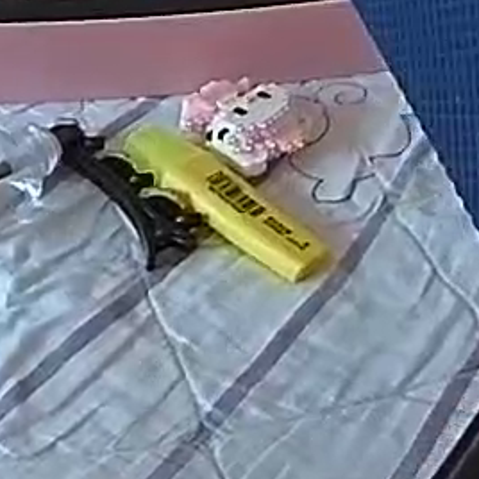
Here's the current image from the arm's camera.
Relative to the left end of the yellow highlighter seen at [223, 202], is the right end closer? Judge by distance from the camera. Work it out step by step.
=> Ends: right [316, 274]; left [131, 126]
Axis, left to right (right, down, forward): [0.70, 0.62, -0.37]
Result: Yes.
